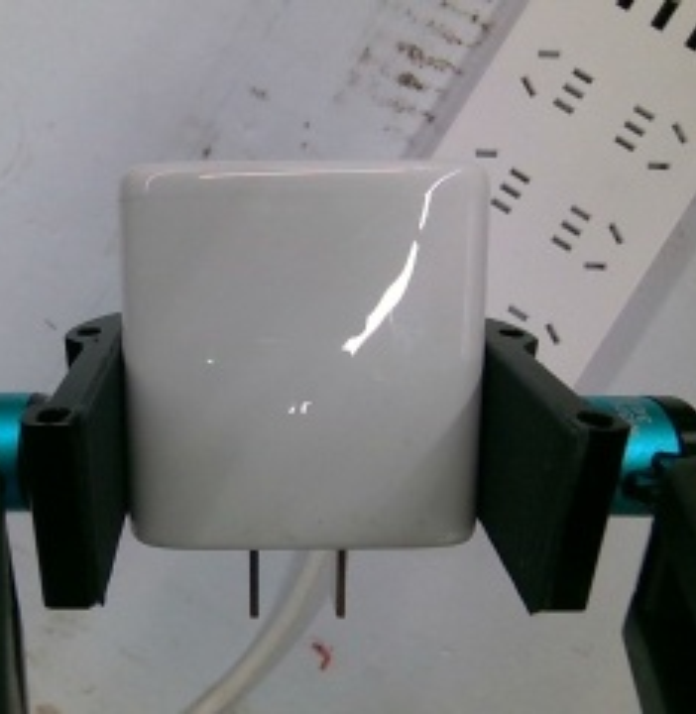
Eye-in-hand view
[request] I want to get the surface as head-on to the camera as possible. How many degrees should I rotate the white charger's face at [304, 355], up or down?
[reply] Turn it up by 7 deg
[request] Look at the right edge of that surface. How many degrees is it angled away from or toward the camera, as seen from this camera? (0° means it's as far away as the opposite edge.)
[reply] Away from the camera by 5 deg
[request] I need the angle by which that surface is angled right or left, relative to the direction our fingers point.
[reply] Left by 1 deg
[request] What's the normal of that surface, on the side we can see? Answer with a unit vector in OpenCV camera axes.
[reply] x=0.16, y=0.12, z=-0.98
